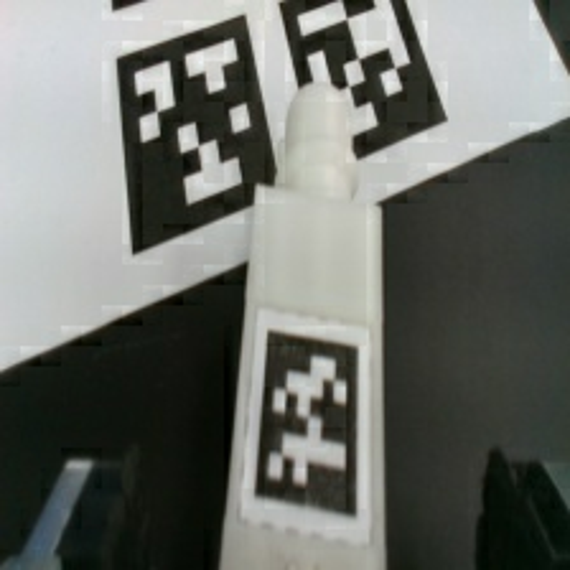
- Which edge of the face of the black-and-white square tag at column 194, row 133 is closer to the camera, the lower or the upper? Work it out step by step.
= Normal (right, down, forward): x=0.01, y=-0.47, z=-0.88
Result: Lower
